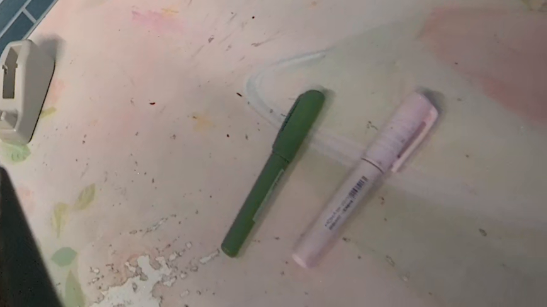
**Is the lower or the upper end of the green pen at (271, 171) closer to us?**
Lower.

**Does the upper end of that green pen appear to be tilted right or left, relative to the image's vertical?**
Right.

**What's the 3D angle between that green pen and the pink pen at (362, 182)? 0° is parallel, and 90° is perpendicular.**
9°.

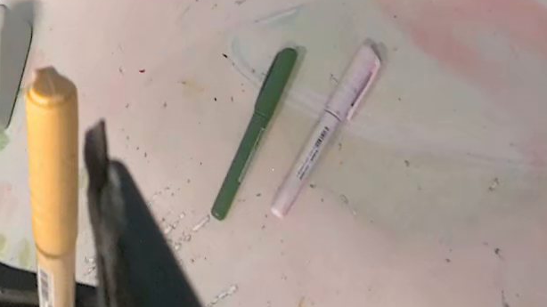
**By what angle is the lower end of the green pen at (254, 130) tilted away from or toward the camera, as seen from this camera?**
Toward by 11°.

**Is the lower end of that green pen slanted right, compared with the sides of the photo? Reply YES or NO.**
NO

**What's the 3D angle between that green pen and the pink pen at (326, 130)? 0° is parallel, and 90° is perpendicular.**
9°.

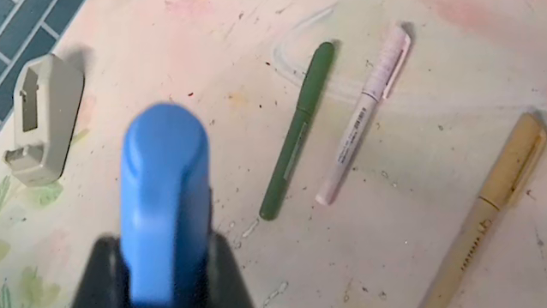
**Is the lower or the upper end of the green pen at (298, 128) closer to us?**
Lower.

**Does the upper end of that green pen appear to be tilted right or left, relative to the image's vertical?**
Right.

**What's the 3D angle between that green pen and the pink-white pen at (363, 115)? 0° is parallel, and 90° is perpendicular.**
10°.

